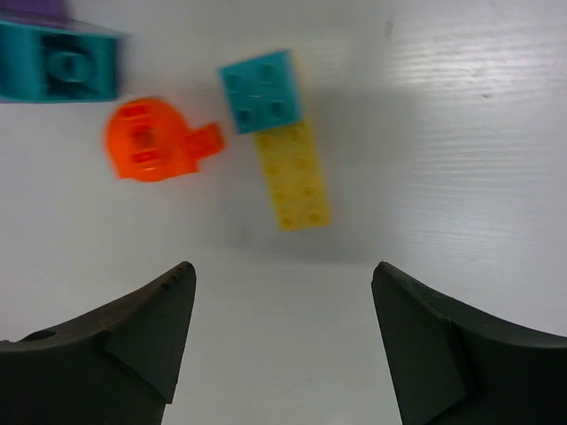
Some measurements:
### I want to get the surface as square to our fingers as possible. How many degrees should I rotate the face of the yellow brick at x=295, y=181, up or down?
Turn it down by 21 degrees.

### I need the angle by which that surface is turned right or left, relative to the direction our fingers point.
Left by 12 degrees.

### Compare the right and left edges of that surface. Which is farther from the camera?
Left.

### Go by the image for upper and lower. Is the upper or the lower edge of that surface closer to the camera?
Upper.

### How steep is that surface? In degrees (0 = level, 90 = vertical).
1 degree.

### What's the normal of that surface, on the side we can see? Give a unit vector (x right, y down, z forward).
x=-0.20, y=0.44, z=-0.88

